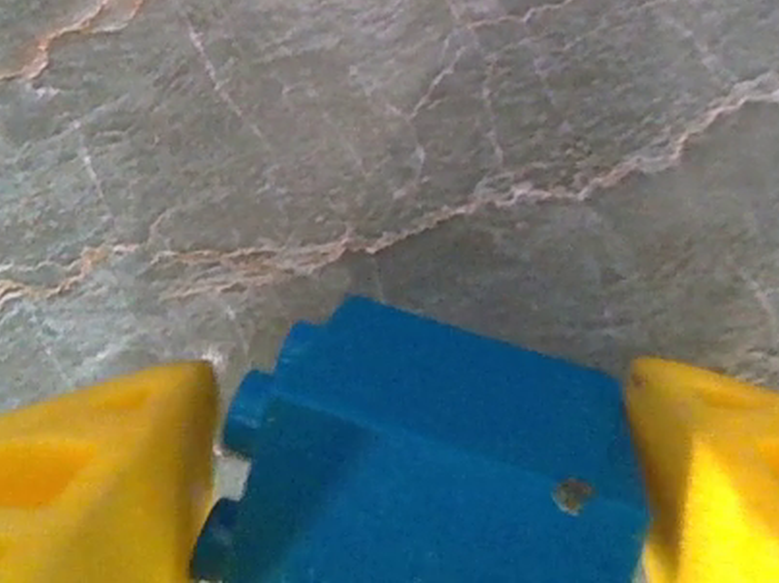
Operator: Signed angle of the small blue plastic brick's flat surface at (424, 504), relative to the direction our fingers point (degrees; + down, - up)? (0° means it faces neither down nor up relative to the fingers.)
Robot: -29
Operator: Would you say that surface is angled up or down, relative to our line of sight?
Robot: Down.
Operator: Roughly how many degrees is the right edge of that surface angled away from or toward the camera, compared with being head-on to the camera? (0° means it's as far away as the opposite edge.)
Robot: Toward the camera by 6°.
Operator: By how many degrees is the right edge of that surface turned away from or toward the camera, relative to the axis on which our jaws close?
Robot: Toward the camera by 5°.
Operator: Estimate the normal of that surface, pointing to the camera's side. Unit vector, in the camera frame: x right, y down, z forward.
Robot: x=-0.14, y=0.18, z=-0.97
